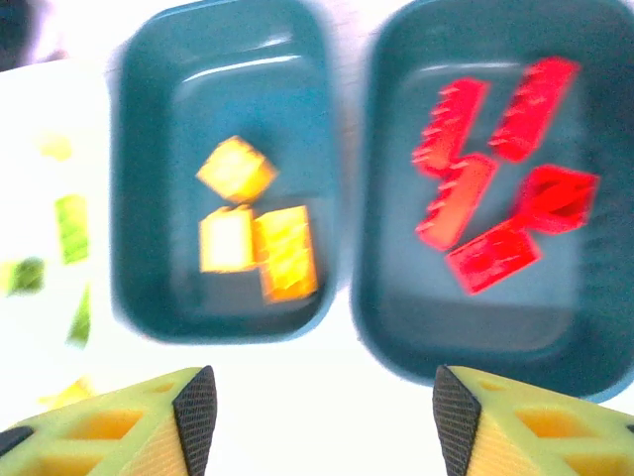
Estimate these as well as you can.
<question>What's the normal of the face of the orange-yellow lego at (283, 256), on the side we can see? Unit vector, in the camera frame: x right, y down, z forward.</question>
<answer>[-0.18, -0.13, -0.98]</answer>
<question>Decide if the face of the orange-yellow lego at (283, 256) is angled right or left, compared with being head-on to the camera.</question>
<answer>Left.</answer>
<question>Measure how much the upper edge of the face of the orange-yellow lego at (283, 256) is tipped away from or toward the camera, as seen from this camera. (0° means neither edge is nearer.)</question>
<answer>Away by 5 deg.</answer>
